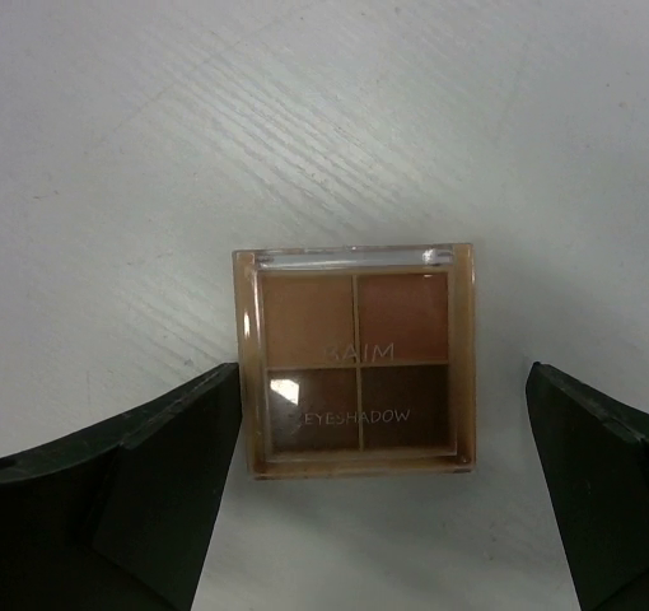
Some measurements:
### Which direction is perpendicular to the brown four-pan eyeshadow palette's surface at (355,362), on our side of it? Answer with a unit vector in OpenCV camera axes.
x=-0.07, y=0.10, z=-0.99

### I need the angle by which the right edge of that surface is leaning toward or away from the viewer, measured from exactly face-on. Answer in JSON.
{"direction": "toward", "degrees": 1}

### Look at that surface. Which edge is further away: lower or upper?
The lower edge.

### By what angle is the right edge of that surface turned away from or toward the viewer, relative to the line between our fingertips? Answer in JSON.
{"direction": "away", "degrees": 3}

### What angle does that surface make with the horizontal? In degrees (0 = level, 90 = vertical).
1 degree.

